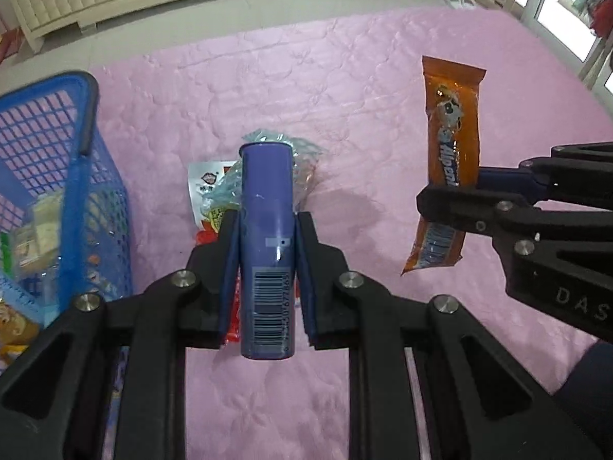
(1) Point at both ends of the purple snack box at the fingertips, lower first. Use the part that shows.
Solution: (273, 360) and (262, 142)
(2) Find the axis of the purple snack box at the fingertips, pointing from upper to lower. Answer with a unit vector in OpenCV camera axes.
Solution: [0.07, 1.00, -0.02]
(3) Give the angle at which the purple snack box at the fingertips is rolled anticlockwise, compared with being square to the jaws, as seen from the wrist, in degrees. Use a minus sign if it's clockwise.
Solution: 3
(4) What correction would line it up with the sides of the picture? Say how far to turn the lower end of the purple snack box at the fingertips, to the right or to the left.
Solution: Turn it to the left by 3°.
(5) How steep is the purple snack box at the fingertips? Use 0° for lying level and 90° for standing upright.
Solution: 21°.
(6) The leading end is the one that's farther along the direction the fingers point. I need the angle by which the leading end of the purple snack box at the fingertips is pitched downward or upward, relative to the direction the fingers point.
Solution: Upward by 56°.
